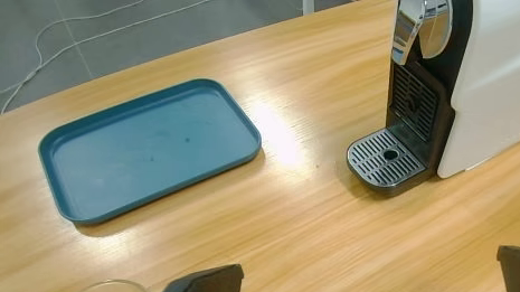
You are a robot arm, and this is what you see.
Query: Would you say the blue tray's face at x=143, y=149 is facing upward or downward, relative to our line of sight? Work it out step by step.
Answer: Normal (right, down, forward): [-0.16, -0.74, -0.66]
Result: upward
